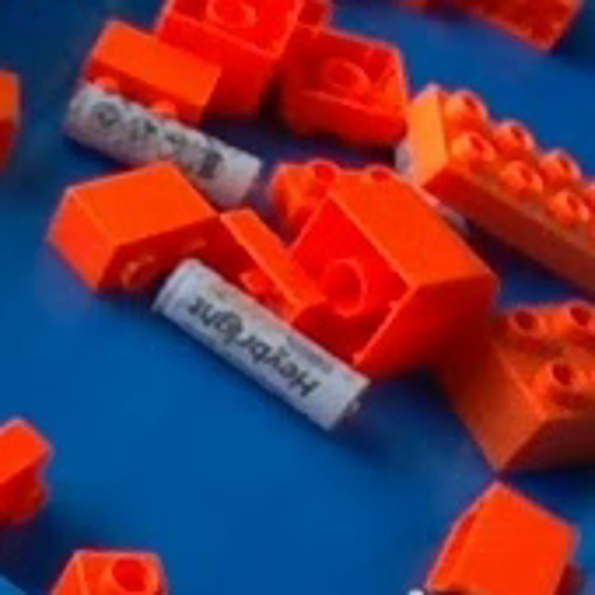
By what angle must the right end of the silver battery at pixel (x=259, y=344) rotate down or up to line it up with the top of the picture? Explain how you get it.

Ends: right (x=352, y=410); left (x=168, y=279)
Result: Turn it up by 36 deg

